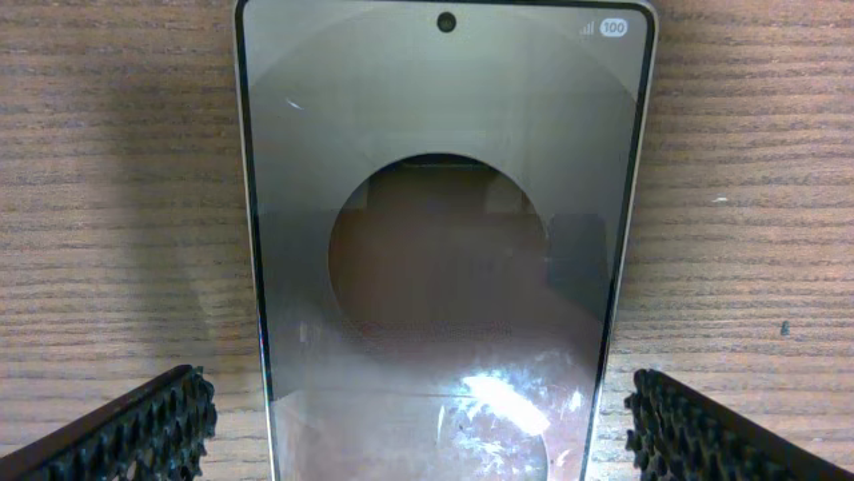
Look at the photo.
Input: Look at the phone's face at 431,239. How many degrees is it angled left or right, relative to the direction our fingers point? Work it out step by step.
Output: Normal (right, down, forward): [0.02, 0.29, -0.96]
Fingers: [0.01, -0.44, 0.90]
Result: 2° right
